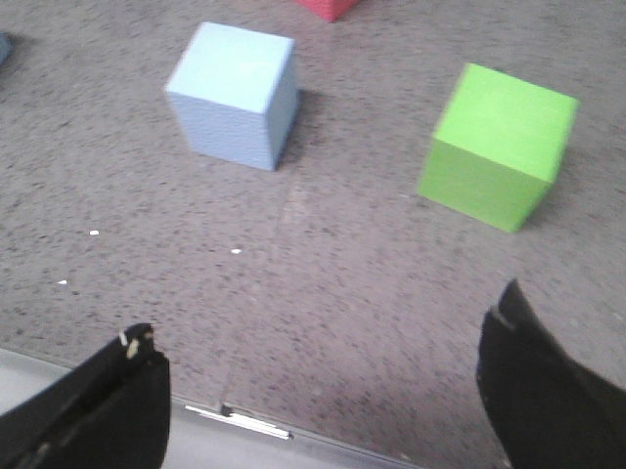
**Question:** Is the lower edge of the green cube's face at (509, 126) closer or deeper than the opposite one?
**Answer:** Closer.

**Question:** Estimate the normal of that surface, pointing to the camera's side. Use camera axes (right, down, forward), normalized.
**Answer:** x=-0.01, y=-0.43, z=-0.90

